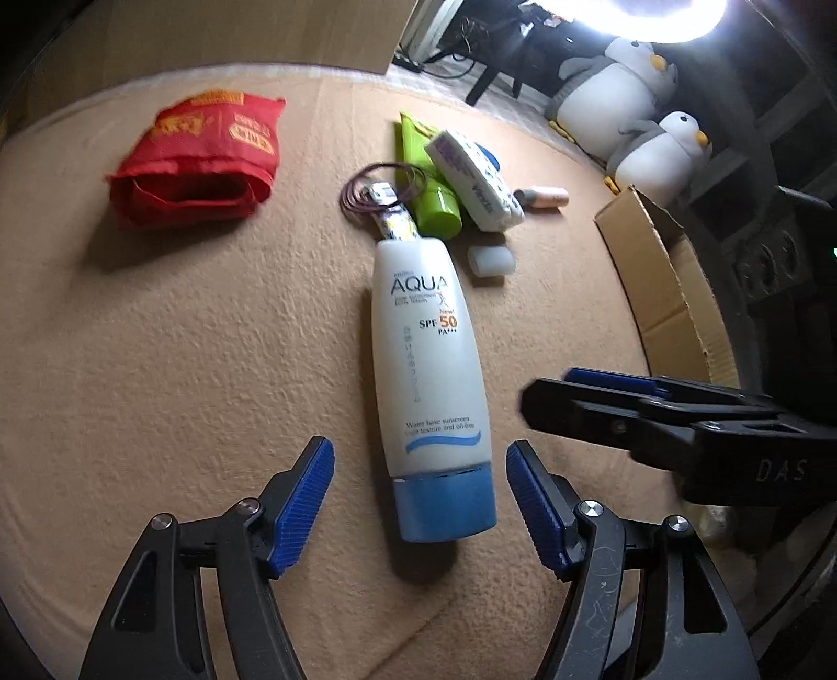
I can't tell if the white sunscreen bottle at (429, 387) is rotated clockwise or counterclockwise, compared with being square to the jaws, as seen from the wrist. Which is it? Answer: CCW.
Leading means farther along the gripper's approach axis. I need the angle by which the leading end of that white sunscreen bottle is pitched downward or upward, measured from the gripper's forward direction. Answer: 61° up.
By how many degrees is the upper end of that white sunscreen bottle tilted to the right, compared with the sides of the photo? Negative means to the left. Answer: -7
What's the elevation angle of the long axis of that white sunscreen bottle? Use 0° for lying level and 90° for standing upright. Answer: 4°.
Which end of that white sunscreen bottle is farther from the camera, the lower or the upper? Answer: Upper.
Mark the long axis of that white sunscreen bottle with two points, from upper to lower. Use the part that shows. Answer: (409, 231) and (448, 541)
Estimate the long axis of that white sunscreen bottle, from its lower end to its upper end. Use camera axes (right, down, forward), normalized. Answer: x=-0.12, y=-0.95, z=0.28
